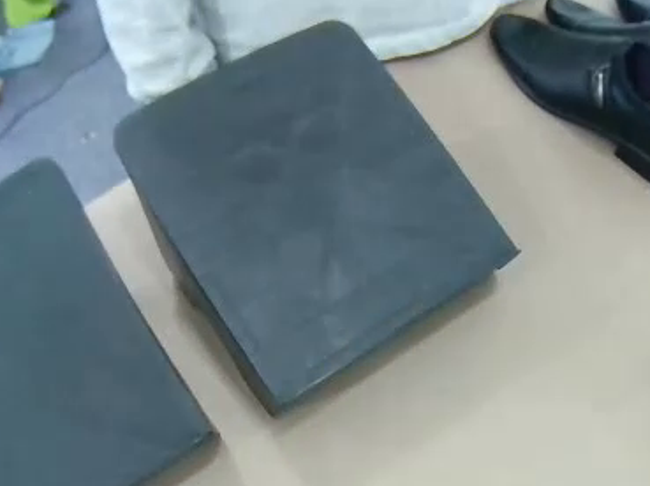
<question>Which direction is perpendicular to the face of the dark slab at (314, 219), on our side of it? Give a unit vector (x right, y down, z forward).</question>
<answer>x=0.11, y=-0.33, z=-0.94</answer>
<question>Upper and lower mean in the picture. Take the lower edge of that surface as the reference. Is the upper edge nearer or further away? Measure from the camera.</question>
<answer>further away</answer>
